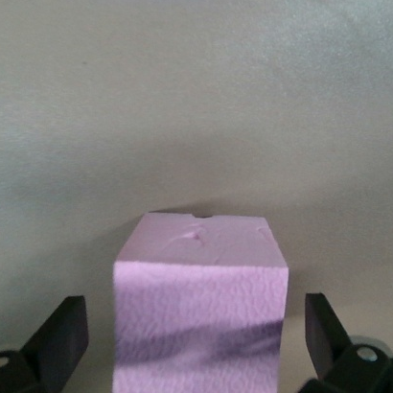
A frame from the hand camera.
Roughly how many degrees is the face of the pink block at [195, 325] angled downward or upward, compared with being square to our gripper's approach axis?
downward by 1°
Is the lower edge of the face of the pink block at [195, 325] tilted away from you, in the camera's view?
yep
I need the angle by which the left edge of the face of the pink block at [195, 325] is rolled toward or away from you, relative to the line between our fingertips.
toward me by 1°
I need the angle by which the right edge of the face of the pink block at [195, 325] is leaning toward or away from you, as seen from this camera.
toward me by 3°
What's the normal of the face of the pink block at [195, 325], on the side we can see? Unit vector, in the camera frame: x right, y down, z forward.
(-0.04, 0.22, -0.97)
